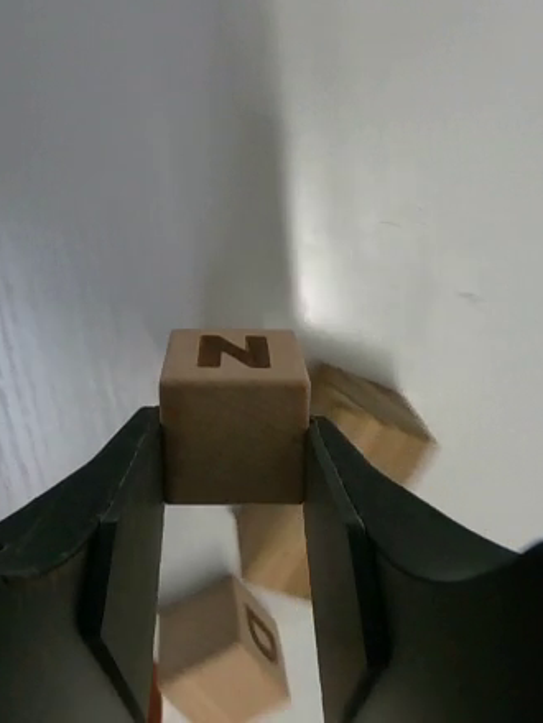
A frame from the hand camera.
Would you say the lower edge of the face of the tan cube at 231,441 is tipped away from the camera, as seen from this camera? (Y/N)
Y
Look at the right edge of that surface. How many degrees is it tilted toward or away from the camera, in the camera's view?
0 degrees
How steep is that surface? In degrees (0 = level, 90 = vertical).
4 degrees
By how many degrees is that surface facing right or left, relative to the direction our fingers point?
0 degrees
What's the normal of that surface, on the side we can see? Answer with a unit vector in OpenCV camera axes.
x=0.05, y=0.38, z=-0.92
